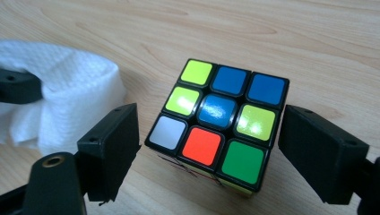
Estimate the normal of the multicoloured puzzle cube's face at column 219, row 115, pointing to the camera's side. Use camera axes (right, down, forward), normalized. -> x=-0.19, y=-0.40, z=-0.90
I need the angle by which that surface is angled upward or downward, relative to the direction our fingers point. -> 42° up.
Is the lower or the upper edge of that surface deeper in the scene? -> Upper.
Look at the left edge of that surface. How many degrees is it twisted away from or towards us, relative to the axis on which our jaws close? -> 11° away.
